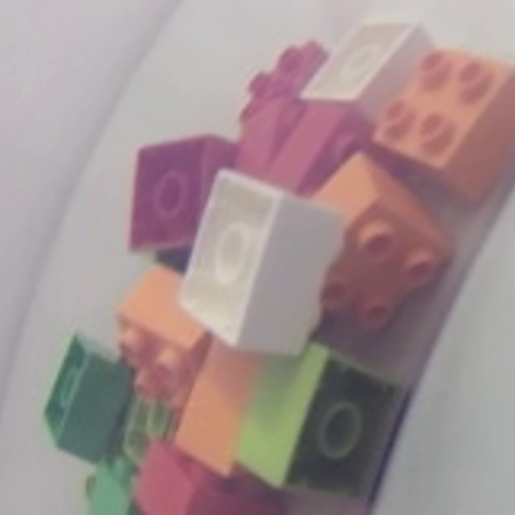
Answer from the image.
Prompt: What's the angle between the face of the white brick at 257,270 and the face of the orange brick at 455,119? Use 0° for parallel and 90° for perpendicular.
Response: 2°

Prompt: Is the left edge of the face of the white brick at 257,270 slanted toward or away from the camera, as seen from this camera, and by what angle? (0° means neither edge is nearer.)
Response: 36° toward

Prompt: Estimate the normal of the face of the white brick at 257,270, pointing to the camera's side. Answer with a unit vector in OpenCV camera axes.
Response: (0.58, 0.19, -0.79)

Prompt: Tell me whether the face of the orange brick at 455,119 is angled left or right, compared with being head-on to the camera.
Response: Right

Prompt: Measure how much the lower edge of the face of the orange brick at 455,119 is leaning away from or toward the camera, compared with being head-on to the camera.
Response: 10° away

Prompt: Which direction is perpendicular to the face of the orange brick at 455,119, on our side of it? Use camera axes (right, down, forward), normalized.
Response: (0.56, 0.18, -0.81)

